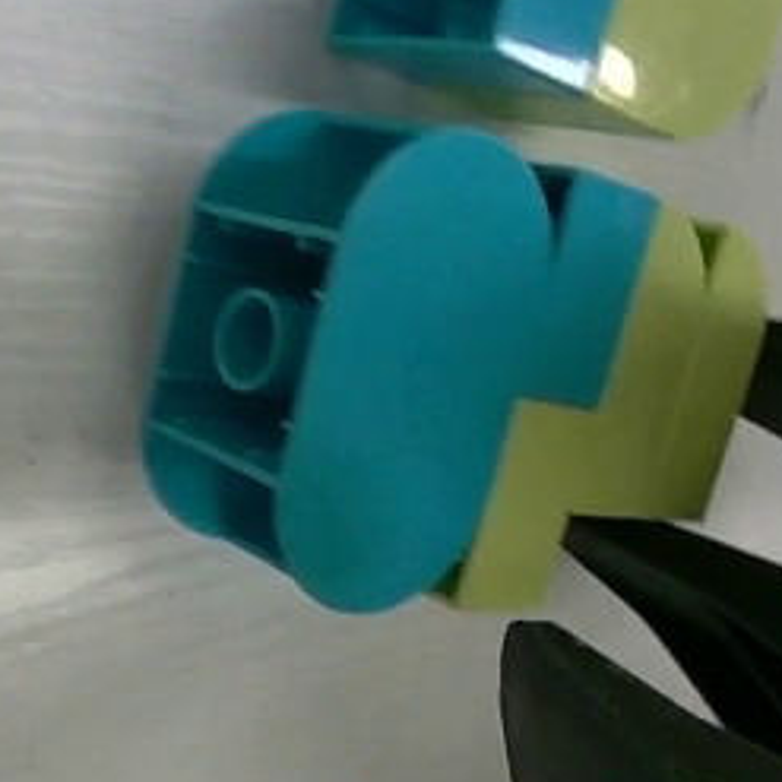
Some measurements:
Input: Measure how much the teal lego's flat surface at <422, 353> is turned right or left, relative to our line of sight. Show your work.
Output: Normal (right, down, forward): x=0.66, y=0.24, z=-0.71
Result: 44 degrees right
